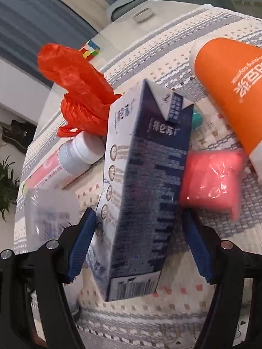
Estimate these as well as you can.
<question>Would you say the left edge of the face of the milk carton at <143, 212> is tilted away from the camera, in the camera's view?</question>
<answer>No</answer>
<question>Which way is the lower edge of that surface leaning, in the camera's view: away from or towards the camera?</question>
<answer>Away</answer>
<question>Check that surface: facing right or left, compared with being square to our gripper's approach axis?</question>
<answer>Right</answer>
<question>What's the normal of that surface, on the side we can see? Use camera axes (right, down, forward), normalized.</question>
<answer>[0.34, 0.10, -0.94]</answer>
